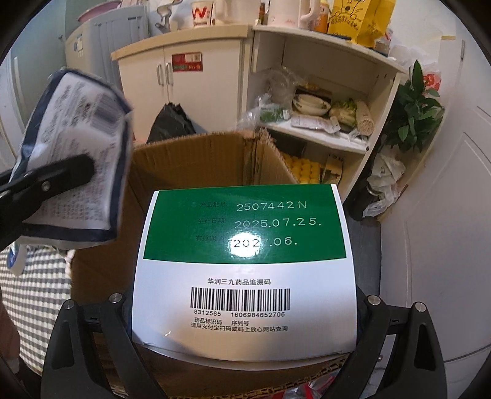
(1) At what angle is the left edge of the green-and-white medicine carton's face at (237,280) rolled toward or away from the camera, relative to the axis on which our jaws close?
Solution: Away from the camera by 4°.
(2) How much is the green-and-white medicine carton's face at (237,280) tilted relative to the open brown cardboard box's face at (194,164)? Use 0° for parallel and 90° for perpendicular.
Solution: 79°.
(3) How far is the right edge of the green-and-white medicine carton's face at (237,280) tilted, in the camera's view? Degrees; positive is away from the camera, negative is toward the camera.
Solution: -6
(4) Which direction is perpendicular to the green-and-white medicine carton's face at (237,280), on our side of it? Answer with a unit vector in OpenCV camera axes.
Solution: x=-0.07, y=-0.50, z=-0.86
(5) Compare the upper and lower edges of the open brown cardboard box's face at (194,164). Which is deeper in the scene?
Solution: The lower edge.
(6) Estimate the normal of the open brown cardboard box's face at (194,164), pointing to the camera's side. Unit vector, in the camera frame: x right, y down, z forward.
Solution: x=0.24, y=0.71, z=-0.66
